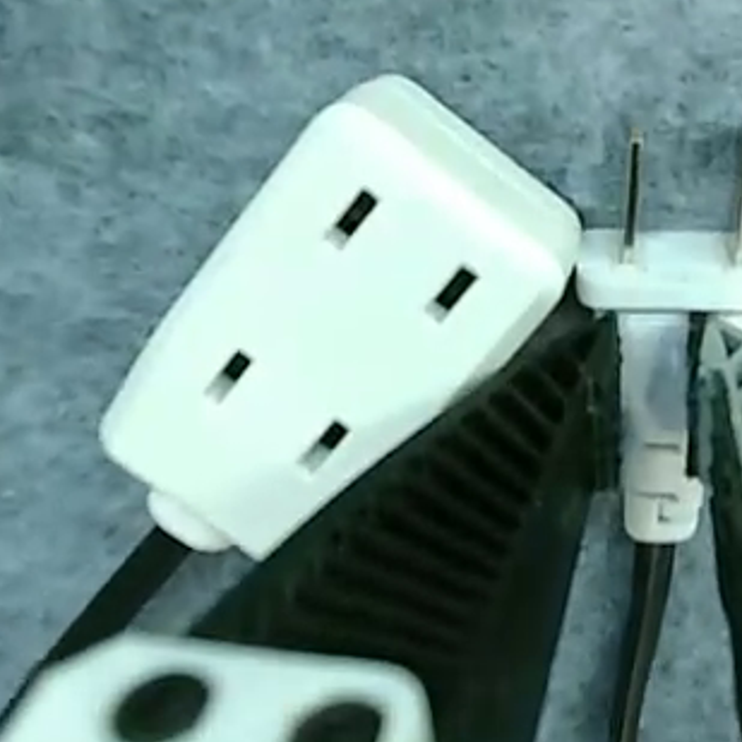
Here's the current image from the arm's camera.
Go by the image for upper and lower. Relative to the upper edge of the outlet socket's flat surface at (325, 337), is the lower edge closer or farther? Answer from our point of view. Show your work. Normal (right, down, forward): (-0.22, 0.42, -0.88)
Result: Farther
